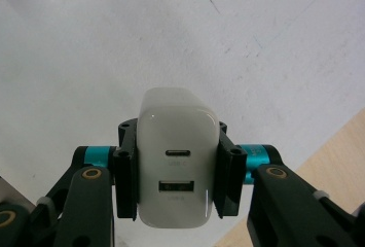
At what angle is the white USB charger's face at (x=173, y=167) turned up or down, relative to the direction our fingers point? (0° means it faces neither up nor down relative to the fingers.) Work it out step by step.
Normal (right, down, forward): (0.16, 0.27, -0.95)
Fingers: (-0.15, -0.31, 0.94)
Result: 3° up
